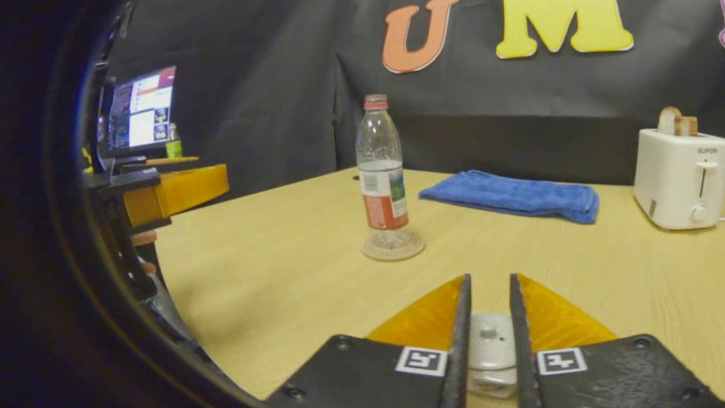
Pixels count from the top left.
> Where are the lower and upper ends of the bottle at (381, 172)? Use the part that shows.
(393, 249) and (376, 94)
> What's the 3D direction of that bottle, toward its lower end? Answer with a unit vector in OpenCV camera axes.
(0.13, 0.95, 0.30)
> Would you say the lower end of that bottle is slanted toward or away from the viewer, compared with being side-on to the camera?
away
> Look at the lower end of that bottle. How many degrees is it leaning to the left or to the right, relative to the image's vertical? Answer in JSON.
{"direction": "right", "degrees": 6}
